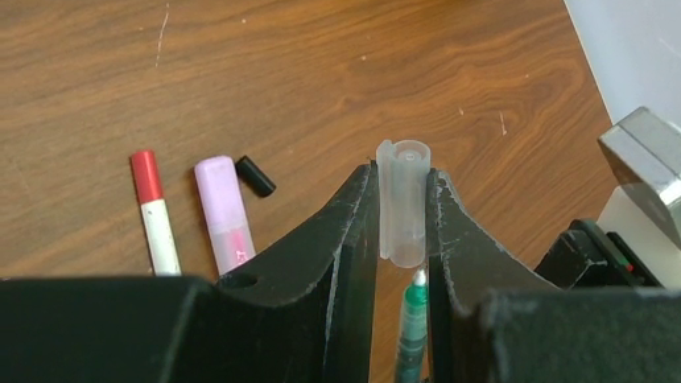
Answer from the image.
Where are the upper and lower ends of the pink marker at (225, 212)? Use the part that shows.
(213, 157) and (238, 269)
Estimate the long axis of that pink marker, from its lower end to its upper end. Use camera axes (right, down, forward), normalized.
[-0.24, -0.97, -0.09]
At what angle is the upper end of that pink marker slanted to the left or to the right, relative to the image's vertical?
Left by 13°
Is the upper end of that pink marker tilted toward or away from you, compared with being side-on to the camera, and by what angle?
Toward by 4°
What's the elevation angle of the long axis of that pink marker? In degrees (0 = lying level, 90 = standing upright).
3°
